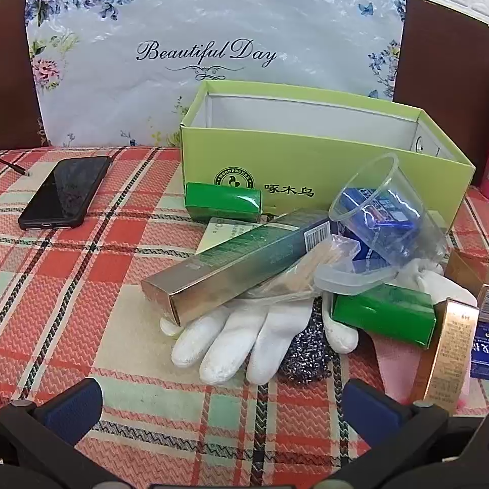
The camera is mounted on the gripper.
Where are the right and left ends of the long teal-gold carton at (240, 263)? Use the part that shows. (328, 215) and (153, 311)
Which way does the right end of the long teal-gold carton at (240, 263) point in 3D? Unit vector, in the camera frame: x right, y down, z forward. [0.72, -0.37, 0.59]
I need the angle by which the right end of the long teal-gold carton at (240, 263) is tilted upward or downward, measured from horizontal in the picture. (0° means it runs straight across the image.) 29 degrees up.
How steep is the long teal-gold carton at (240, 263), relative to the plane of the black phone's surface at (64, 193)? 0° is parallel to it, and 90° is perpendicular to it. 2 degrees.
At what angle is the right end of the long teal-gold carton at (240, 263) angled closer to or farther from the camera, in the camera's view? 38 degrees farther.
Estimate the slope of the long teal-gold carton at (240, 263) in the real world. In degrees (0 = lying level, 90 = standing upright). 2 degrees.
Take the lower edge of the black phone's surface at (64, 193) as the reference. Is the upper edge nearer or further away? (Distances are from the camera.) Further away.
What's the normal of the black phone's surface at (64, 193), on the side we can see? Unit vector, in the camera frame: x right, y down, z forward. [0.06, -0.78, -0.63]
